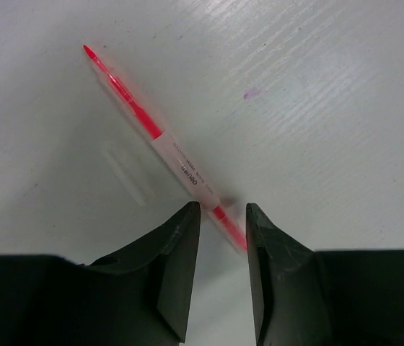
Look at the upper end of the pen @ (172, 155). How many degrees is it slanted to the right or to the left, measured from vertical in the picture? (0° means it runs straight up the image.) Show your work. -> Ends: upper (85, 44); lower (247, 249)
Result: left by 38 degrees
